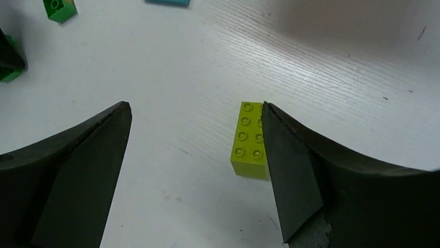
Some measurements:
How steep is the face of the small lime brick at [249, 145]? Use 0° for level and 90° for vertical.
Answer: 29 deg
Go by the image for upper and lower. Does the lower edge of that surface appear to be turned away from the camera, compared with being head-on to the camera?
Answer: No
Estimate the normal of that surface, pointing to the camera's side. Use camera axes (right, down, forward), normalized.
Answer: x=-0.21, y=-0.47, z=-0.86
